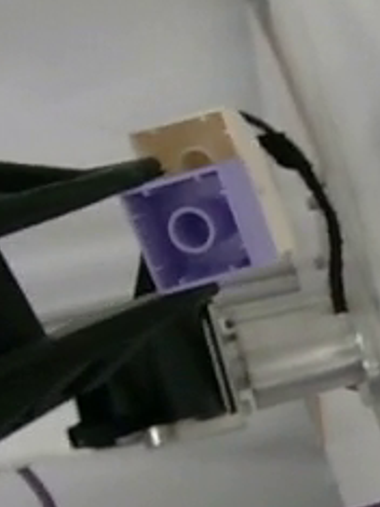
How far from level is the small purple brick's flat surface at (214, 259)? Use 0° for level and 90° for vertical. 66°
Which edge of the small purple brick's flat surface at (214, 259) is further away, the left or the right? the left edge
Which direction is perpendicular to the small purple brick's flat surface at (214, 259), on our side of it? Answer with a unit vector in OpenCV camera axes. [-0.39, 0.18, -0.90]
